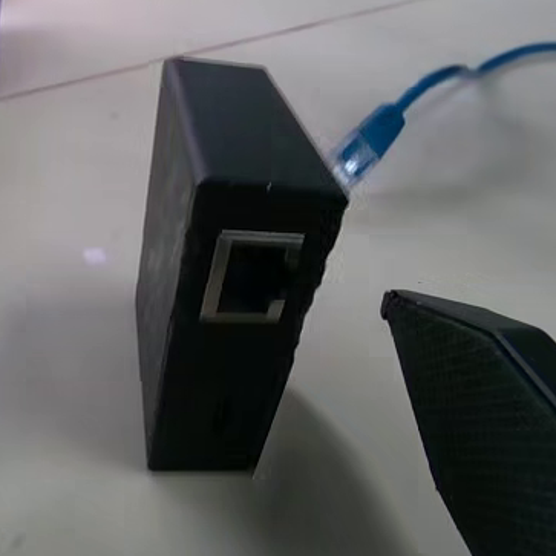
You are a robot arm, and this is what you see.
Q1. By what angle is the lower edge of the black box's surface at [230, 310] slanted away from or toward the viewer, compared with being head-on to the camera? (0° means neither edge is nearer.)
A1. away from the viewer by 39°

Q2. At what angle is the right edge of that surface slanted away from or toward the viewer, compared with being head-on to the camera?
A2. away from the viewer by 8°

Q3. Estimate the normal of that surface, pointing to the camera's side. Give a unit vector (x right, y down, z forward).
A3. (0.17, 0.58, -0.80)

